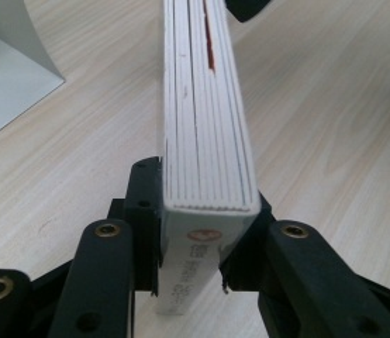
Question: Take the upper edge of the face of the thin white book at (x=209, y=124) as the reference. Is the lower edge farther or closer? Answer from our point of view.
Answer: Closer

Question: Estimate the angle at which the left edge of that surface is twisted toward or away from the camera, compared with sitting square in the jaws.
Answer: Toward by 3°

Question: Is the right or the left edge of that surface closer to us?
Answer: Left

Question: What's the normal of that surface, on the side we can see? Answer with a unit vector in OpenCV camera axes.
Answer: (0.16, -0.54, -0.83)

